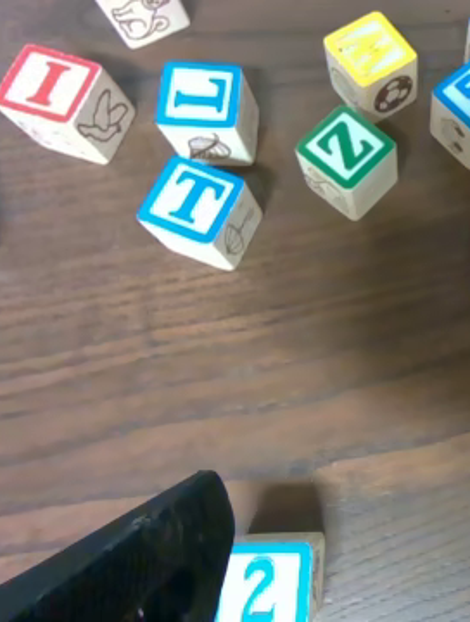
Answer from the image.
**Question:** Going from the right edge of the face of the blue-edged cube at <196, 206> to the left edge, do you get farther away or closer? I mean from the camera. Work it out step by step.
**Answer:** Normal (right, down, forward): x=-0.25, y=-0.27, z=-0.93
Result: Farther away

